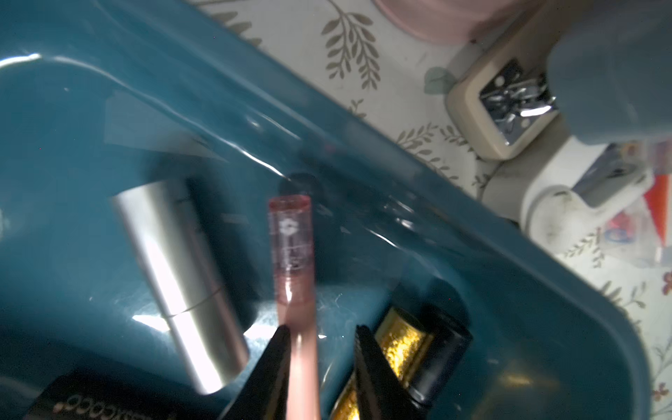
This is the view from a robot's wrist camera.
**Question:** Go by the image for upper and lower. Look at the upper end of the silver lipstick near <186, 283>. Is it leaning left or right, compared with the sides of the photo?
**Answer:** Left.

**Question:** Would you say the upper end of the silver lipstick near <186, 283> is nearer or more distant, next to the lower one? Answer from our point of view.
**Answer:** Nearer.

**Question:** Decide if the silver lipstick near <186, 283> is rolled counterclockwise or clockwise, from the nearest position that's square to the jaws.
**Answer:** Counterclockwise.

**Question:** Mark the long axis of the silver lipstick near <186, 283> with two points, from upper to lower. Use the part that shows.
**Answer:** <147, 183> and <226, 385>

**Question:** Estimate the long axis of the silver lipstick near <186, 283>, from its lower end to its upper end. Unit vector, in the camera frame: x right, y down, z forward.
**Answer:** [-0.24, -0.94, -0.23]

